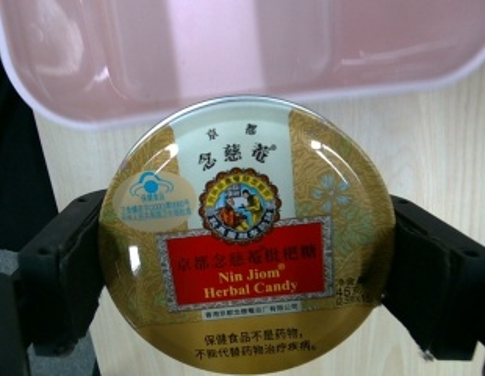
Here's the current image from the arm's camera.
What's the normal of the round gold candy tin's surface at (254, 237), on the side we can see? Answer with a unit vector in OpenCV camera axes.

[0.09, 0.24, -0.97]

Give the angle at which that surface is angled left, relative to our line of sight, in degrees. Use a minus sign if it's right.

-7

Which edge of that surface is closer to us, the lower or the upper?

Upper.

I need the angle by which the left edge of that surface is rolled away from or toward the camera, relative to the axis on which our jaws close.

1° away.

